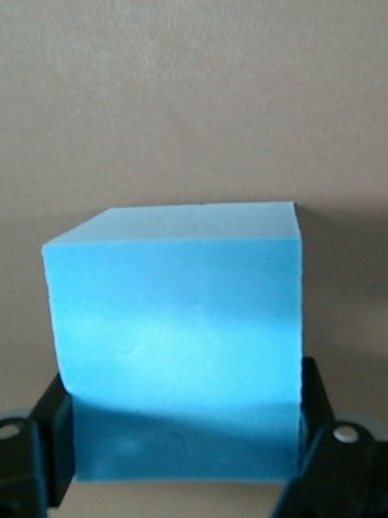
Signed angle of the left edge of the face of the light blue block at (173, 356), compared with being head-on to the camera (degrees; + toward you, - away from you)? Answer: -11
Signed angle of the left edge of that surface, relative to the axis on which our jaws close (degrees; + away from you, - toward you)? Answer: 4
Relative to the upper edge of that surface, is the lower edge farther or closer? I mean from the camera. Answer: farther
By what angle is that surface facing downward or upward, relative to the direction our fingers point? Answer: 1° downward
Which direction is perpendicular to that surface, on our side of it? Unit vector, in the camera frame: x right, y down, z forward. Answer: (-0.13, 0.26, -0.96)
